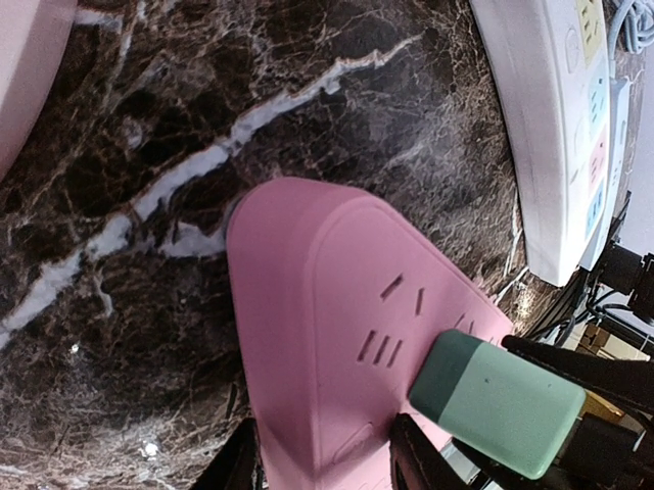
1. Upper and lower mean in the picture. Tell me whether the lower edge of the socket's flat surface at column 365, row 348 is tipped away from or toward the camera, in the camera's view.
Away from the camera.
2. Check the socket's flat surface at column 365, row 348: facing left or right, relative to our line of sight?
Right.
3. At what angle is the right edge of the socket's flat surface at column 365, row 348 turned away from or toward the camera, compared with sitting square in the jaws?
38° away from the camera.
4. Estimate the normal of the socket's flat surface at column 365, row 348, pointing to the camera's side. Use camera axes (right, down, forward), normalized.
(0.62, 0.21, -0.75)
